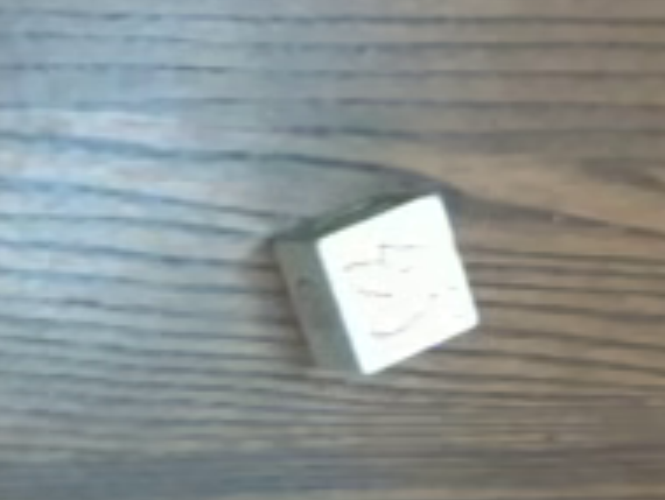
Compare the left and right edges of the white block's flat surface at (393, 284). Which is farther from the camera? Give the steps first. Normal (right, down, forward): x=0.36, y=0.02, z=-0.93
Result: Right.
